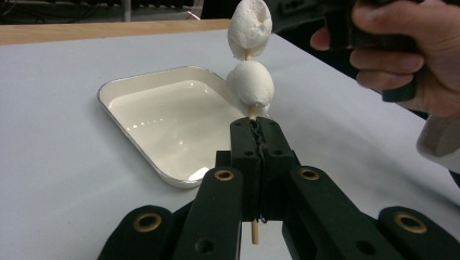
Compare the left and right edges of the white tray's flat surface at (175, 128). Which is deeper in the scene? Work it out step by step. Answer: Normal (right, down, forward): [0.27, -0.72, -0.64]
Result: right
